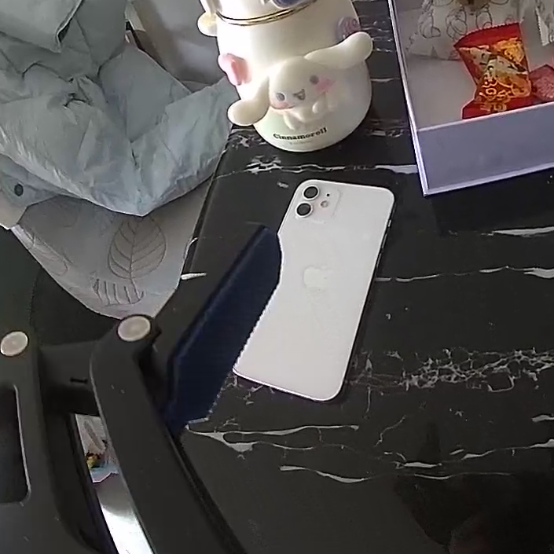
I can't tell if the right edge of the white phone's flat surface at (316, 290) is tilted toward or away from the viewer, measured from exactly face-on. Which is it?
toward the viewer

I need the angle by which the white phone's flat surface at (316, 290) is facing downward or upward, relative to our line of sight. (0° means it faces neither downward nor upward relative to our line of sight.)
25 deg upward

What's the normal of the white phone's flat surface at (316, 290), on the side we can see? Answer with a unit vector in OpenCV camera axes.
x=-0.36, y=-0.43, z=-0.83

